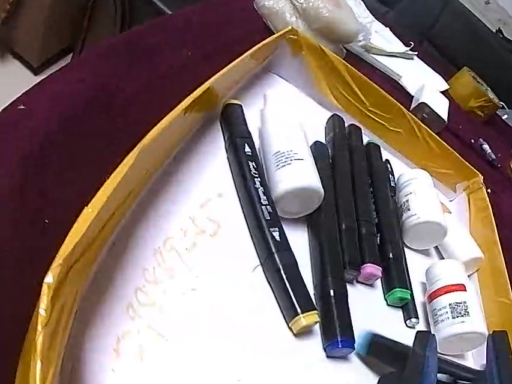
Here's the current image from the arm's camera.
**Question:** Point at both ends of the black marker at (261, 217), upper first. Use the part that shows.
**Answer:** (228, 101) and (307, 329)

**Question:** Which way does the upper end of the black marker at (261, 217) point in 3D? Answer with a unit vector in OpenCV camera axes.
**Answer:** x=-0.29, y=-0.81, z=0.51

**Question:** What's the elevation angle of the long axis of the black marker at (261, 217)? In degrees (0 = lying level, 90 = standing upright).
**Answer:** 2°.

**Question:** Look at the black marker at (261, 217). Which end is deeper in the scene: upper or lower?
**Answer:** Upper.

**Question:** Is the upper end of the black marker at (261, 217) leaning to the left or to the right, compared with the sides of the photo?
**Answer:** Left.

